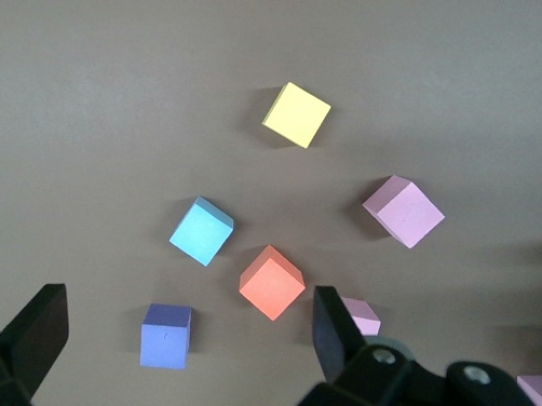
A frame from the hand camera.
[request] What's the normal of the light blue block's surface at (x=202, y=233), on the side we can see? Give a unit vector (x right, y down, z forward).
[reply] x=0.08, y=0.18, z=-0.98
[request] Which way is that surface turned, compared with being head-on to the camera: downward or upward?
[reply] Downward.
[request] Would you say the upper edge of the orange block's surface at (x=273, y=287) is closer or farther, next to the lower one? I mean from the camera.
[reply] Closer.
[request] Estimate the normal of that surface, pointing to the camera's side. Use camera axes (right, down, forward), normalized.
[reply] x=0.05, y=0.19, z=-0.98
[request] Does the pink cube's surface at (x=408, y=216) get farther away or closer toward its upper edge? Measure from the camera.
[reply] Closer.
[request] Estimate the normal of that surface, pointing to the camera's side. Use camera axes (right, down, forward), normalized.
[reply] x=0.07, y=0.19, z=-0.98
